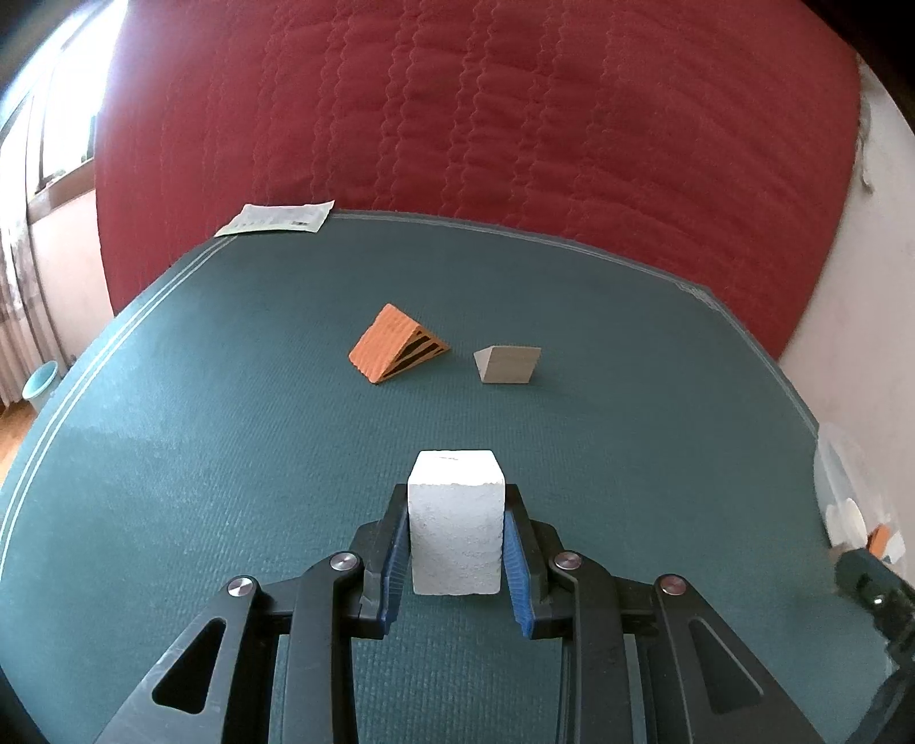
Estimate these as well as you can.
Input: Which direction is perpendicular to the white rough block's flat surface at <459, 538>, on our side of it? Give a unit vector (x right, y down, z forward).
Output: x=0.03, y=0.05, z=-1.00
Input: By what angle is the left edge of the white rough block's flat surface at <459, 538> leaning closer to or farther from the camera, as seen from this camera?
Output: 2° closer
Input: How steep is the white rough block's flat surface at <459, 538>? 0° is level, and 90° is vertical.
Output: 53°
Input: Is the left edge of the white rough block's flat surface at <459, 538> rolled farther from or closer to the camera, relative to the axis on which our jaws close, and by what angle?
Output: 2° closer
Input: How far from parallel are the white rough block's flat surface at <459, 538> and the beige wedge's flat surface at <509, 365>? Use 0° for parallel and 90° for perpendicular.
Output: 38°
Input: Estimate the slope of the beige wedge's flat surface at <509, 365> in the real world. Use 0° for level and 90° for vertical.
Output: 89°
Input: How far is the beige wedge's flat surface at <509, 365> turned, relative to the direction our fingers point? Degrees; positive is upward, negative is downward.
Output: -30
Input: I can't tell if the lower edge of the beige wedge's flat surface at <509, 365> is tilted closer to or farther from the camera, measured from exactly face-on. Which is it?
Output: farther
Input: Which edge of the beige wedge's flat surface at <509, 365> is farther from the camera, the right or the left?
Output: right
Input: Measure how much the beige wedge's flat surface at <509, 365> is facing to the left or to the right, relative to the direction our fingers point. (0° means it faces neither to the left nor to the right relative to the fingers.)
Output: 9° right
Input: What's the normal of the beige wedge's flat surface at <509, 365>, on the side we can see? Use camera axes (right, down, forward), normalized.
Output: x=0.13, y=0.64, z=-0.75
